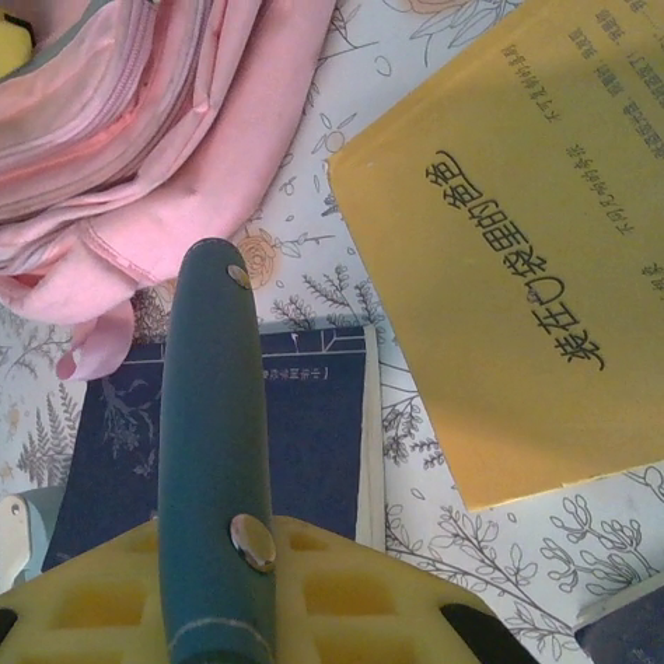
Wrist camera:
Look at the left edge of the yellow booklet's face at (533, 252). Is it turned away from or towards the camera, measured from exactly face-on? away
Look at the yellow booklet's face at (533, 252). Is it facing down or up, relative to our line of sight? up
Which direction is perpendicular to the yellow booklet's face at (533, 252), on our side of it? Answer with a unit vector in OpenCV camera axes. (-0.51, -0.09, -0.85)
